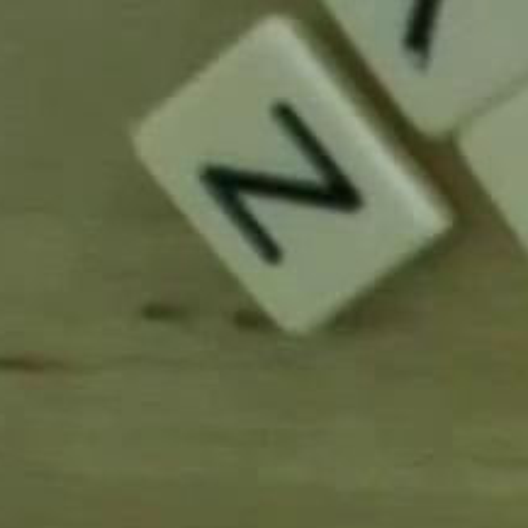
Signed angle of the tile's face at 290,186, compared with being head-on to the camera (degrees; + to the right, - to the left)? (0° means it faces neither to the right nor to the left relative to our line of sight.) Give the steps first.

Normal (right, down, forward): (-0.57, 0.21, -0.80)
Result: -35

